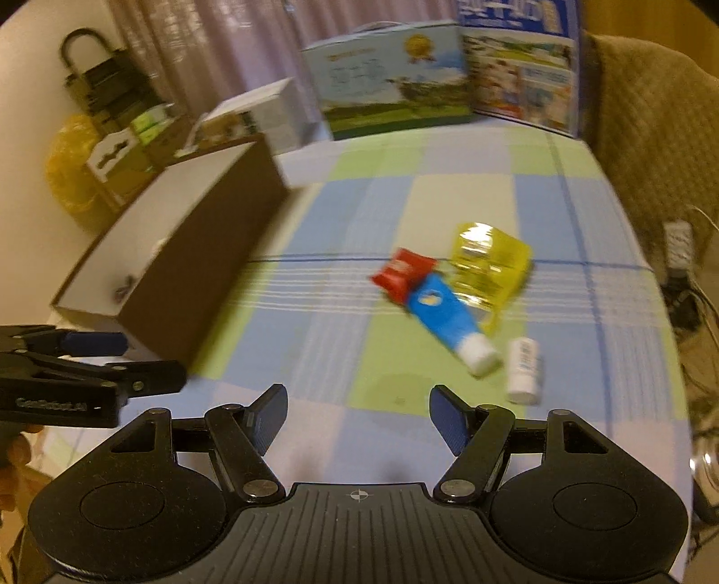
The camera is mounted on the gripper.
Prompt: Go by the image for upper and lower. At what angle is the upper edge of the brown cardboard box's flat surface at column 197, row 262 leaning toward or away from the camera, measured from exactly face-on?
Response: 0 deg

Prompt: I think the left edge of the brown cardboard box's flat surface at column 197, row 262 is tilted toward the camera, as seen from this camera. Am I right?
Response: Yes

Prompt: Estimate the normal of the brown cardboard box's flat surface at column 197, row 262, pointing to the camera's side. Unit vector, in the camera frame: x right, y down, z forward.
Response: [0.94, 0.06, -0.33]

